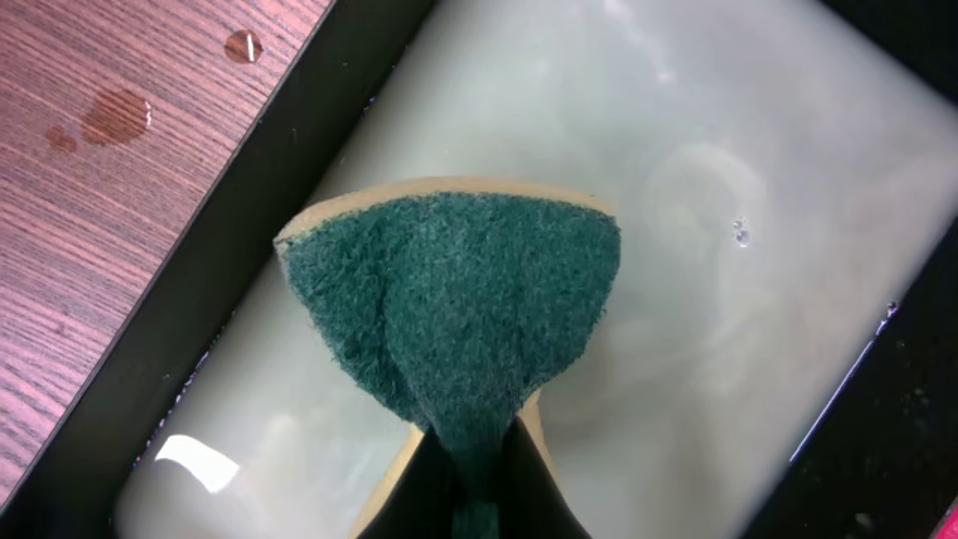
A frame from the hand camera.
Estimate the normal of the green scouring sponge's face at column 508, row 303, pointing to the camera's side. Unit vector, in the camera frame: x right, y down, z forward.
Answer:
[0.18, 0.06, -0.98]
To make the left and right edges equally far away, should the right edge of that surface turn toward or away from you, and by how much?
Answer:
Turn it 14° toward me
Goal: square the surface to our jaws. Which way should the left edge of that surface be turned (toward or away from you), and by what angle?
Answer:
Turn it 11° away from me
